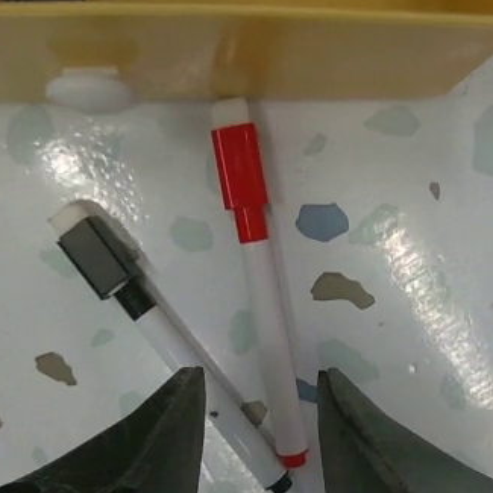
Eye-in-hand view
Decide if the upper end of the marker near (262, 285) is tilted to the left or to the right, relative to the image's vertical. left
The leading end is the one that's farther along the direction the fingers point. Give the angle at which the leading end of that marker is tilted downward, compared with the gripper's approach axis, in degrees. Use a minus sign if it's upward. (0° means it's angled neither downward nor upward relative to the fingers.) -55
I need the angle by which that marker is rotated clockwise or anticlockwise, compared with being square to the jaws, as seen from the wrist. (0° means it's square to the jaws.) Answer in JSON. {"direction": "anticlockwise", "degrees": 13}
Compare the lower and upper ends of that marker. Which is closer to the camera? upper
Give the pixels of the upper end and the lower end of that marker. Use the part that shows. (227, 100) and (296, 467)
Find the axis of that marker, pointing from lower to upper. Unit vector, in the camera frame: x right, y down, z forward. x=-0.19, y=-0.97, z=-0.15
